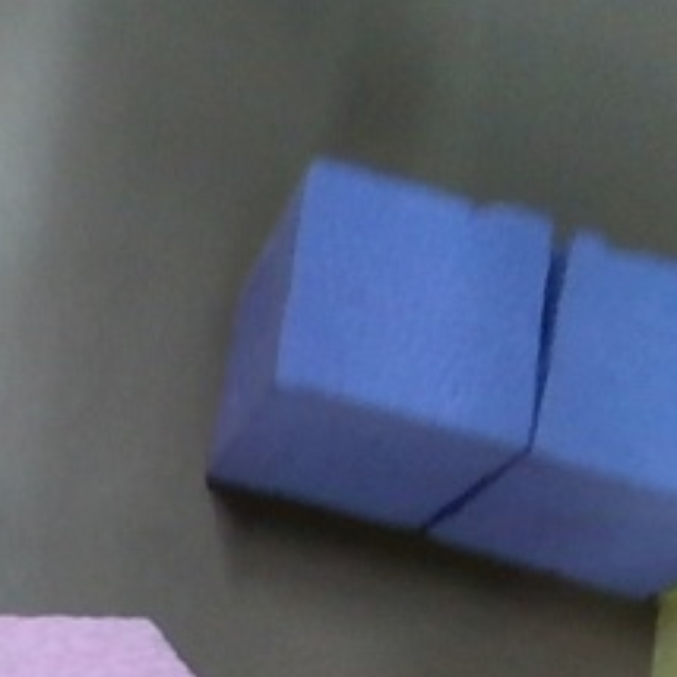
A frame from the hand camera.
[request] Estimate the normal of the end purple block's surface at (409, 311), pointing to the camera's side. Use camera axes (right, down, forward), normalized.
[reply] (0.32, -0.44, -0.84)
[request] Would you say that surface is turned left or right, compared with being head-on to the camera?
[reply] right
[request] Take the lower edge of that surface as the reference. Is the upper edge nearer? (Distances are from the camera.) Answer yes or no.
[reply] no
